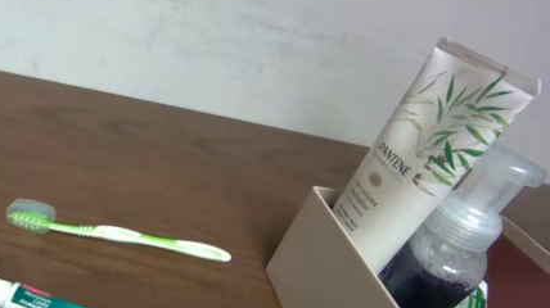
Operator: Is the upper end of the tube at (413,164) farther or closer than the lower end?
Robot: Closer
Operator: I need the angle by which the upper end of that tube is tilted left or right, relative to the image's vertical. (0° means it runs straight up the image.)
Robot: 37° right
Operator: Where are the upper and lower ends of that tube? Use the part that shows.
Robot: (495,56) and (345,253)
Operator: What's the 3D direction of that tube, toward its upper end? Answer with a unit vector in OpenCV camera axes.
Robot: [0.44, -0.84, -0.31]
